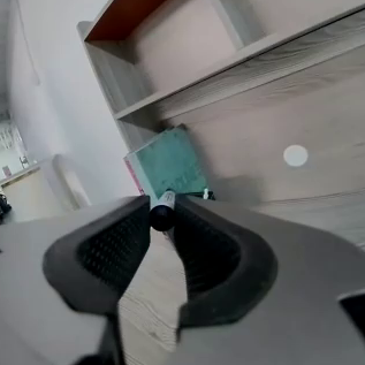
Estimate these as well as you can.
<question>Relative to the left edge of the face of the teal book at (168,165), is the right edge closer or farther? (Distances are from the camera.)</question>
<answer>Farther.</answer>
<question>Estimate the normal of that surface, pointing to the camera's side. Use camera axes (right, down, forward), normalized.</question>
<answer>[0.74, 0.00, -0.67]</answer>
